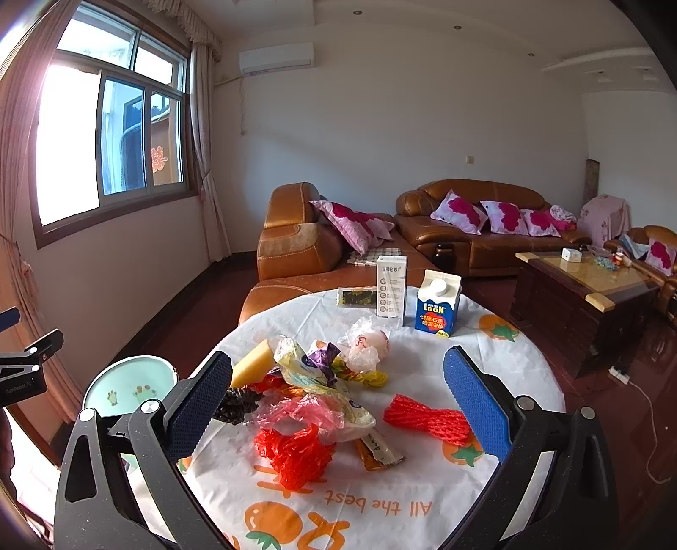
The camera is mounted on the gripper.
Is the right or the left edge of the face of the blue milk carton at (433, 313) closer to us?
right
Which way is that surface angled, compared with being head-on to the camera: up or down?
down
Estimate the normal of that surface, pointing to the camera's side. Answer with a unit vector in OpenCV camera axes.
[-0.57, 0.30, -0.76]
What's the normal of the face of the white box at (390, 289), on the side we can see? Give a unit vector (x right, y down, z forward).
[-0.30, 0.34, -0.89]
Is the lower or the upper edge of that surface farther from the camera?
lower
